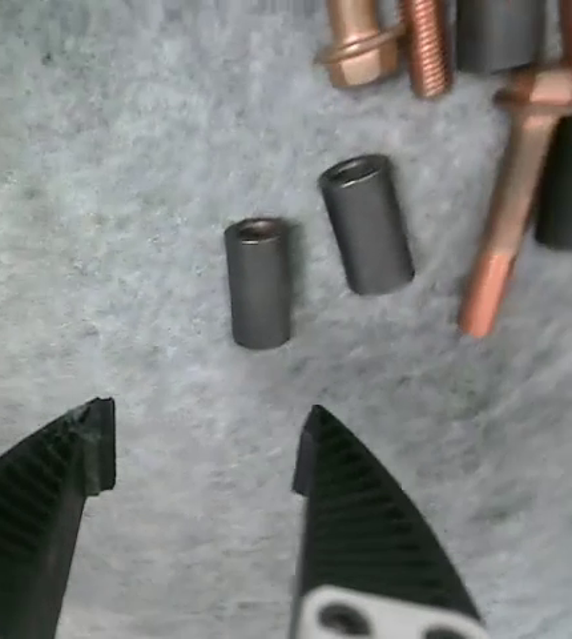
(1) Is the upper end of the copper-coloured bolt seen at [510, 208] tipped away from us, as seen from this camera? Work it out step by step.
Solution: Ends: upper [547, 66]; lower [474, 336]
Axis, lower to upper (right, down, forward): [0.05, -0.83, -0.56]
Result: no
